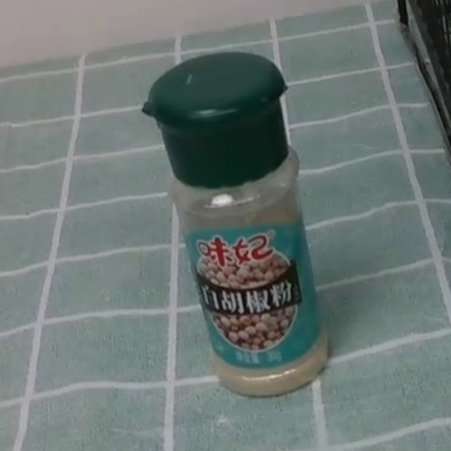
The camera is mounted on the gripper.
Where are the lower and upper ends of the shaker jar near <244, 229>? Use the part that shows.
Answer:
<273, 396> and <213, 52>
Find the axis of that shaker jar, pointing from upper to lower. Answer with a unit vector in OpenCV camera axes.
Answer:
(0.15, 0.83, 0.54)
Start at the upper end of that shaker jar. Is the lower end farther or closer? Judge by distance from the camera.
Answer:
farther
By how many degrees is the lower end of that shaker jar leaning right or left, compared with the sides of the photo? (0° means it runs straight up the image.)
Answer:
10° right
